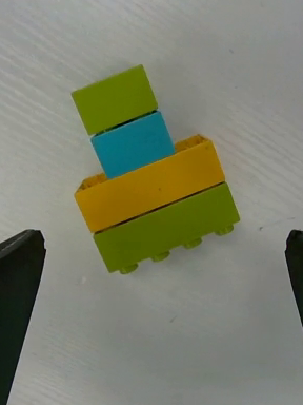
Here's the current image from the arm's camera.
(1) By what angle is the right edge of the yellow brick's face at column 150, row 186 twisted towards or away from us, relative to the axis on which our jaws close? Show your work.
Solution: Normal (right, down, forward): x=0.04, y=0.25, z=-0.97
Line between the fingertips: x=1.00, y=-0.01, z=-0.05
Result: 5 deg away.
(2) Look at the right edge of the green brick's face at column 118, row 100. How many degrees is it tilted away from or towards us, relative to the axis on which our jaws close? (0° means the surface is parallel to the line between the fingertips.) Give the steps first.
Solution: Normal (right, down, forward): x=0.05, y=0.28, z=-0.96
Line between the fingertips: x=1.00, y=-0.01, z=-0.05
Result: 5 deg away.
